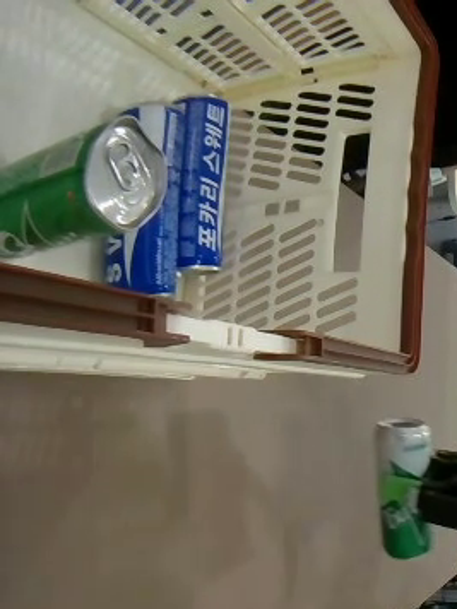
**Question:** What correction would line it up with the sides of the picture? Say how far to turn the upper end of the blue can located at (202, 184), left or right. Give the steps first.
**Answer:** Ends: upper (207, 96); lower (202, 272)
Result: Turn it left by 2 degrees

